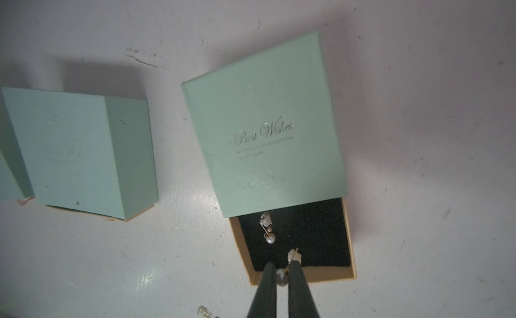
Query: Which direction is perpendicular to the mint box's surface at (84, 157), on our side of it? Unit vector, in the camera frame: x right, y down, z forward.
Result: x=-0.19, y=0.18, z=-0.97
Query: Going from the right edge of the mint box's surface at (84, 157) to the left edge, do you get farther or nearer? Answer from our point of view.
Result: farther
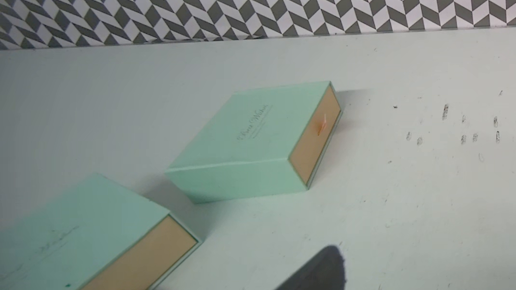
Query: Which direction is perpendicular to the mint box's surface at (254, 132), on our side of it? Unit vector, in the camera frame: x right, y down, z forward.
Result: x=-0.41, y=-0.71, z=-0.57
